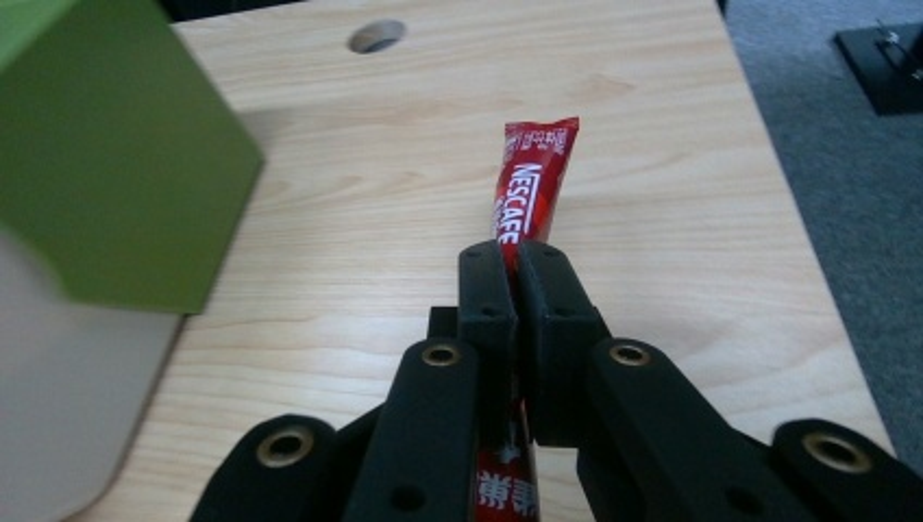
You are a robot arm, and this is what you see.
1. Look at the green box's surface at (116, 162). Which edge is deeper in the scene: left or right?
The right edge
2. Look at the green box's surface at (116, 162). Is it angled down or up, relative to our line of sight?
Up
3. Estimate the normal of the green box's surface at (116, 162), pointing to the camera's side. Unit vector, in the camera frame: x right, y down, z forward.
x=0.98, y=-0.08, z=-0.19
